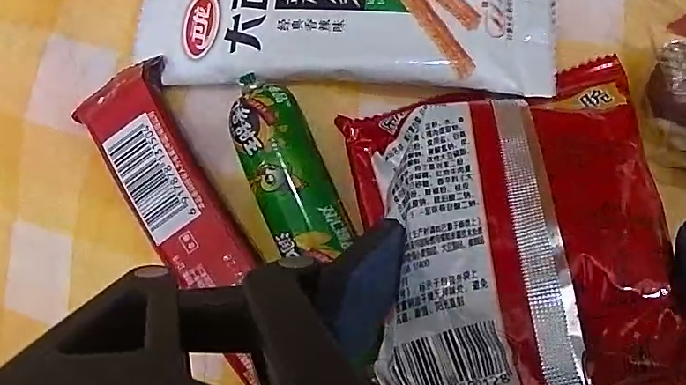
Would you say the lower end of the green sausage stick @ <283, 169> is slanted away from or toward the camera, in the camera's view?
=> Toward the camera
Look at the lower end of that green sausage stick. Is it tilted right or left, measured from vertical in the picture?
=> Right
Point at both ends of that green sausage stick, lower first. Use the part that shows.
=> <326, 261> and <245, 75>
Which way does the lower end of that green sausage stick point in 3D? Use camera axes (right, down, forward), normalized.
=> (0.42, 0.89, -0.16)
